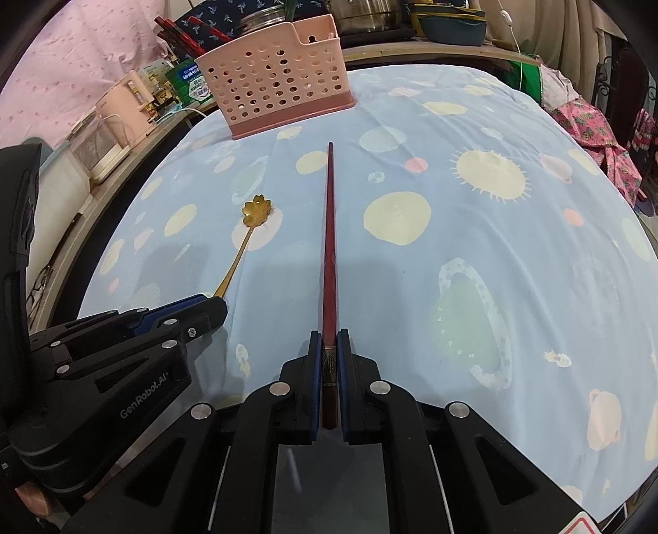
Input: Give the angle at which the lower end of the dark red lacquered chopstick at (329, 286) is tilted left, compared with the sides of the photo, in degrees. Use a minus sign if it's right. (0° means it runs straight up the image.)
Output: 0
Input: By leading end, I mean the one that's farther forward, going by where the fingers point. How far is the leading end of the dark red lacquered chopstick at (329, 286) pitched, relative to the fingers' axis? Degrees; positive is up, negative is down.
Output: 40
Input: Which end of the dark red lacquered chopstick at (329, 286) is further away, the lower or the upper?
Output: upper
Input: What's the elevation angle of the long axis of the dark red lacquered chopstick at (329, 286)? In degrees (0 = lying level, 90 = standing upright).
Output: 3 degrees
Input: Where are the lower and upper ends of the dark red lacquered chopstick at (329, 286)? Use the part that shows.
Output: (329, 429) and (330, 142)
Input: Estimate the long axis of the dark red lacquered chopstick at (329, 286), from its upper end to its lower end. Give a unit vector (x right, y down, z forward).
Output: [-0.01, 0.79, -0.61]
